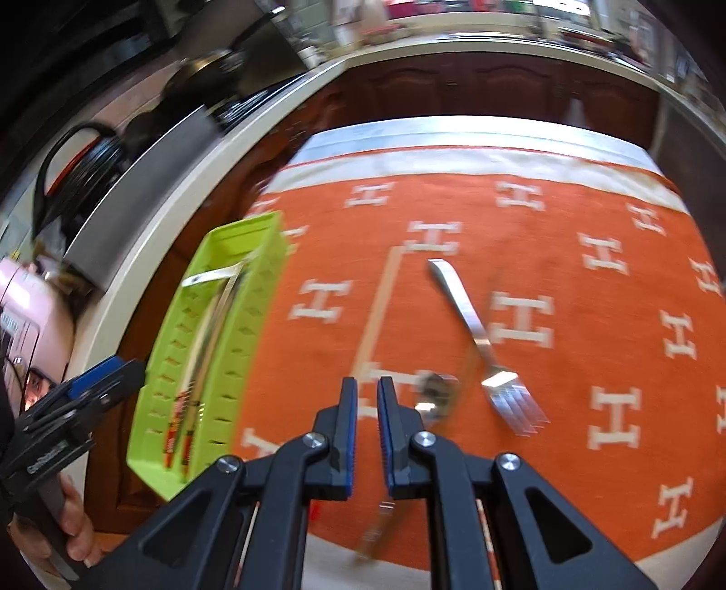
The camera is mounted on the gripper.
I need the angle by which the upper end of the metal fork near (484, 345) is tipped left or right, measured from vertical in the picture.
27 degrees left
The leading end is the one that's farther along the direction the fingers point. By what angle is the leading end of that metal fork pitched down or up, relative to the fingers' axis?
40 degrees up
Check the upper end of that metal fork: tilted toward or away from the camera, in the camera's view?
Away
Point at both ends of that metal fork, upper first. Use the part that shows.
(434, 256) and (526, 437)
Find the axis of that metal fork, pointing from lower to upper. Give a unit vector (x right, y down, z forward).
[-0.26, -0.75, 0.61]
